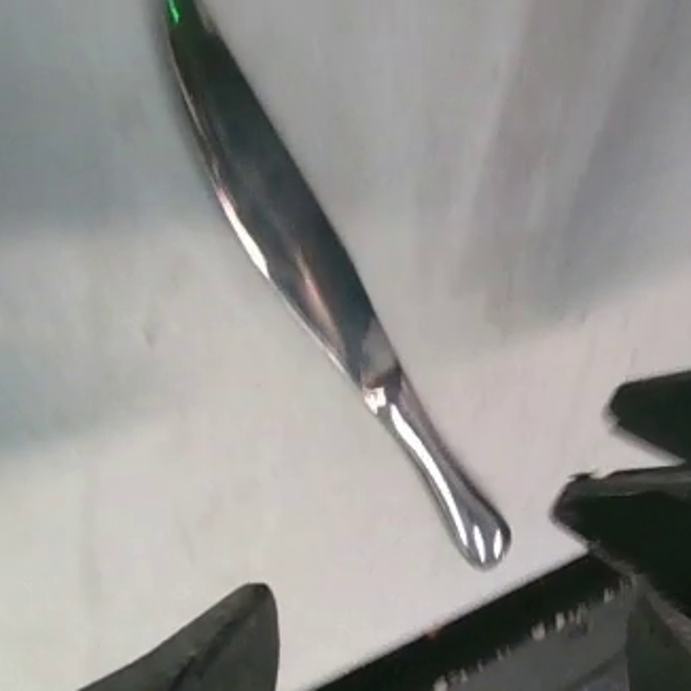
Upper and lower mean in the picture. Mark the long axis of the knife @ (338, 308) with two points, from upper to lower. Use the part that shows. (151, 8) and (497, 564)
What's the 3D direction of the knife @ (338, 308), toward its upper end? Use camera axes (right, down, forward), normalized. [-0.39, -0.60, -0.70]
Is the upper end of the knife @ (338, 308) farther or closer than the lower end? Closer
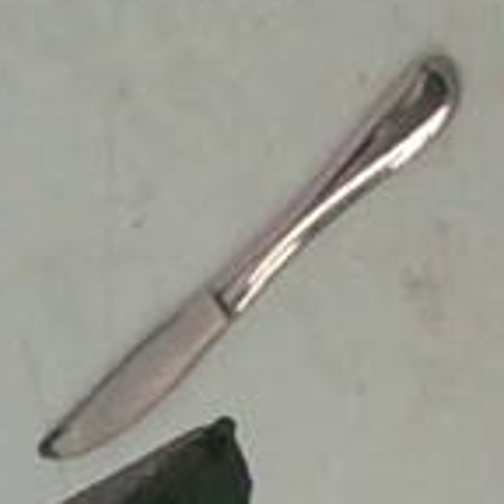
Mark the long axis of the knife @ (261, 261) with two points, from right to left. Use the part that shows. (457, 69) and (54, 466)
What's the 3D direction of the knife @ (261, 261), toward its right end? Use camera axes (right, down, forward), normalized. [0.56, -0.58, -0.60]
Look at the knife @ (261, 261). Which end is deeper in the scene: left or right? The left end
